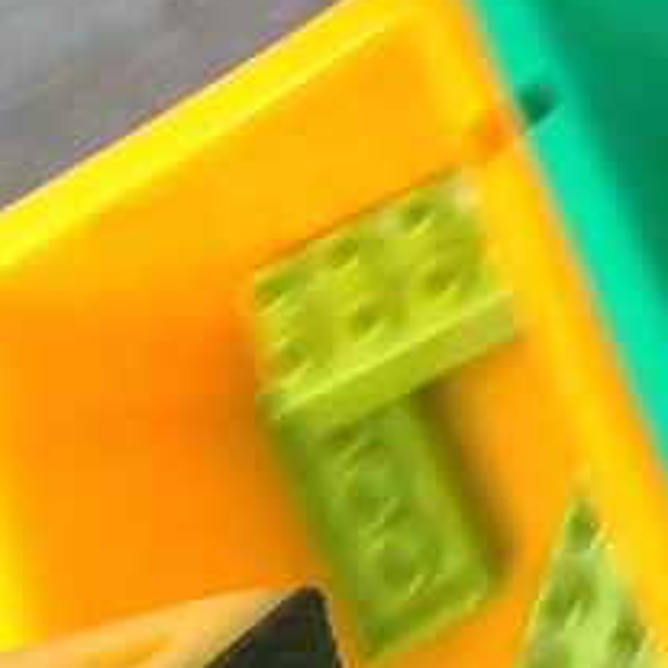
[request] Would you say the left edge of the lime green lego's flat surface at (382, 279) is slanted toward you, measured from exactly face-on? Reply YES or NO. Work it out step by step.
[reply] Normal (right, down, forward): [-0.52, -0.20, -0.83]
Result: NO
